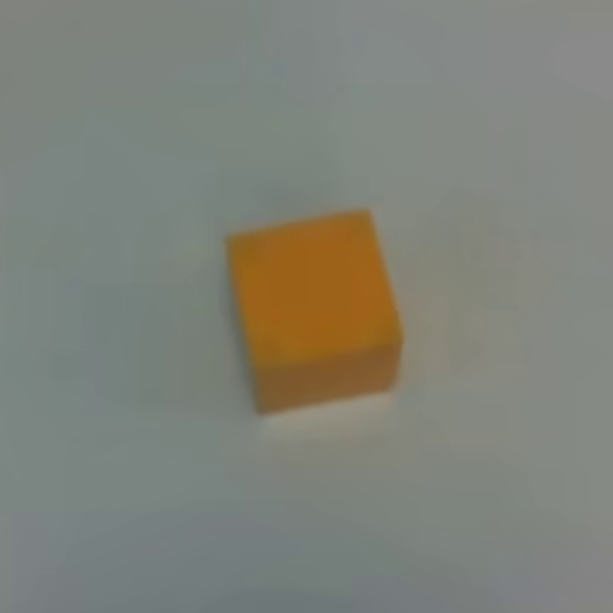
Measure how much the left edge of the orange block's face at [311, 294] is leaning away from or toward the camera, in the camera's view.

1° toward the camera

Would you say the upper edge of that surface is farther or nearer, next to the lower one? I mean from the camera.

Farther

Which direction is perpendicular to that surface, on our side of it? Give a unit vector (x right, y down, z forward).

(0.01, -0.29, -0.96)

